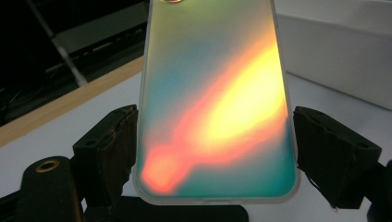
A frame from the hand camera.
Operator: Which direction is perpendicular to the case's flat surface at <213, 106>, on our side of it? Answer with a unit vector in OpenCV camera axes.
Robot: x=-0.06, y=-0.25, z=-0.97
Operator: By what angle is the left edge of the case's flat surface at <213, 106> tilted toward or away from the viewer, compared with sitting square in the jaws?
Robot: away by 4 degrees
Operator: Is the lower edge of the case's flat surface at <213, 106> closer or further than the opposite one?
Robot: closer
